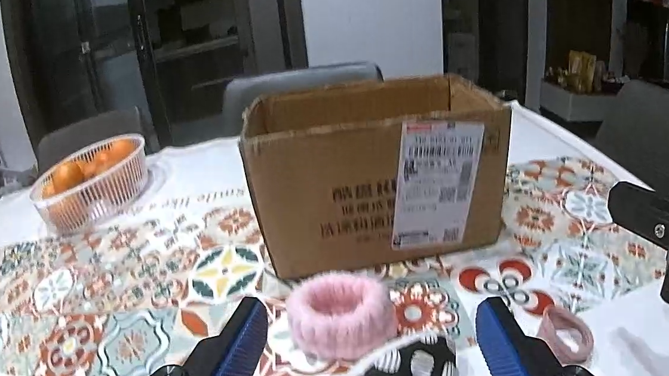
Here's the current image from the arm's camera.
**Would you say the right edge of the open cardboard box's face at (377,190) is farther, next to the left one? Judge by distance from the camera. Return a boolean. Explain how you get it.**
Normal (right, down, forward): [0.09, 0.48, -0.87]
Result: true

